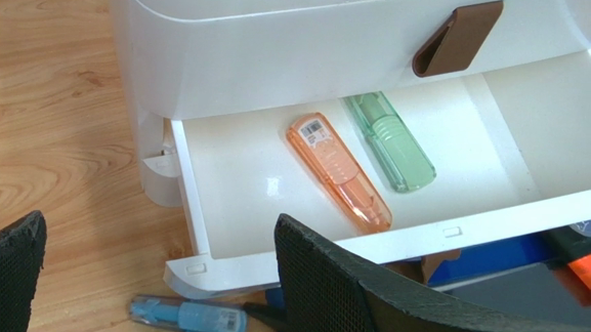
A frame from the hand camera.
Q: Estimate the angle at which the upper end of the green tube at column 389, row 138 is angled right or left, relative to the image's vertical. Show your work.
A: Ends: upper column 359, row 90; lower column 420, row 188
Result: Left by 32 degrees.
